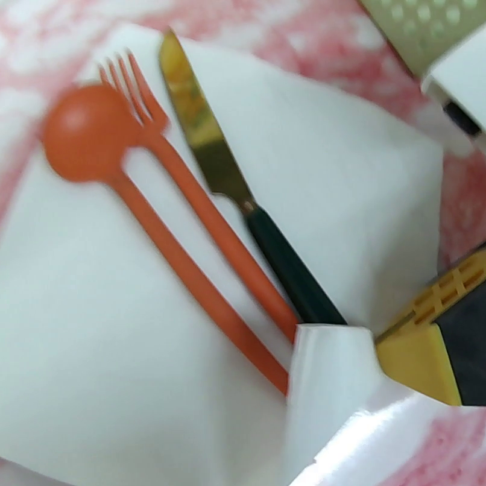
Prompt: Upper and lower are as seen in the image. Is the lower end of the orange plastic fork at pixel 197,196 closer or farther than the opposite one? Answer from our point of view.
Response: closer

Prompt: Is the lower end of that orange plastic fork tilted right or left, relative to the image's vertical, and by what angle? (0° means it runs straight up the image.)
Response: right by 33 deg

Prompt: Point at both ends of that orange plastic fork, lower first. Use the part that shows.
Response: 297,338 and 113,56

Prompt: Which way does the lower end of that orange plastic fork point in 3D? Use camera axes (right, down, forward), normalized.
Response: [0.58, 0.80, -0.15]

